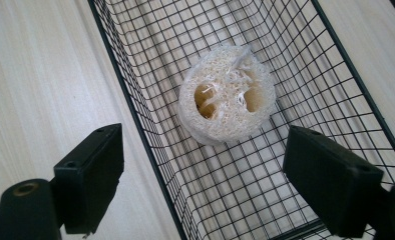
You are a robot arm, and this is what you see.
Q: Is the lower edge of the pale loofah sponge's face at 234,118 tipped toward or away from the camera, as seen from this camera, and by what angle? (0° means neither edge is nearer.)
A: 6° away
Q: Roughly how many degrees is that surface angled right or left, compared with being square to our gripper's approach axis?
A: 1° left
